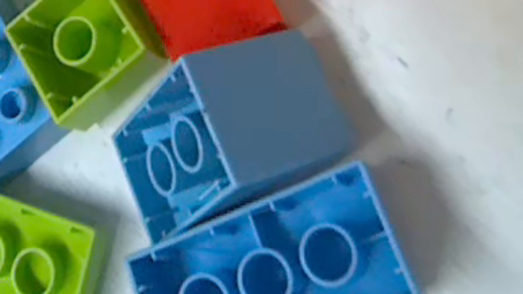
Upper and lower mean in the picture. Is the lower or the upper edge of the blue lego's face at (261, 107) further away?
Upper.
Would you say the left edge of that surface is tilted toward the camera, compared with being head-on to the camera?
Yes.
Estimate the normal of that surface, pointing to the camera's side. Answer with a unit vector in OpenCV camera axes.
(0.51, -0.38, -0.77)
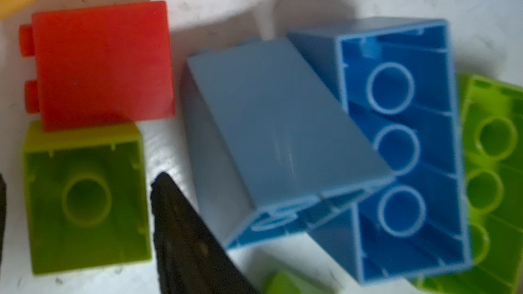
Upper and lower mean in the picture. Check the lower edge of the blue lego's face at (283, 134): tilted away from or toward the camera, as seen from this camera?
Toward.
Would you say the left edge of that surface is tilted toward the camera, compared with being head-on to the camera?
Yes.
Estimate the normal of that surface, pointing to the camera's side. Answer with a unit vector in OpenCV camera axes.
(0.29, -0.43, -0.85)
